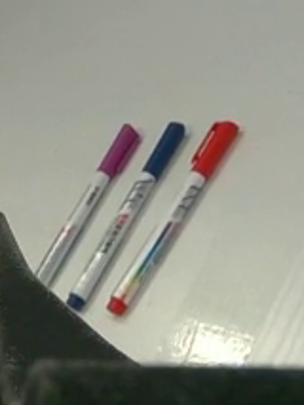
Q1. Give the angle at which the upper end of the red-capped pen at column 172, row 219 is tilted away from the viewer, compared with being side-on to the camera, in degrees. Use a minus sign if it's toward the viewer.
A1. 22

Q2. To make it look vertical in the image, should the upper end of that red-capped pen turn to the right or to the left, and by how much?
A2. turn it to the left by 31 degrees

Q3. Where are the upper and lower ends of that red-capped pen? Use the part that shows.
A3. column 231, row 121 and column 114, row 315

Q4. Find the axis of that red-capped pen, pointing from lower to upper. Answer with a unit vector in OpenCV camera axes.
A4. [0.48, -0.80, 0.36]

